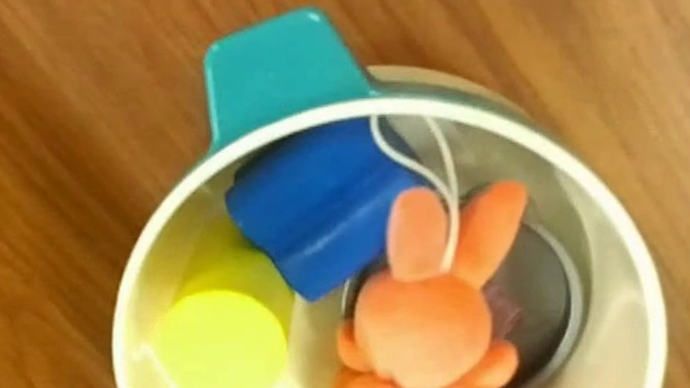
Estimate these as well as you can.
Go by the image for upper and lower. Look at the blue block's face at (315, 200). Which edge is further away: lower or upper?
Lower
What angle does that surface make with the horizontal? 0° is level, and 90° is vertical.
1 degree
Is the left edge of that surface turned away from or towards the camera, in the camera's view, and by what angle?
3 degrees away
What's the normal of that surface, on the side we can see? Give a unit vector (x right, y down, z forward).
x=-0.02, y=0.29, z=-0.96
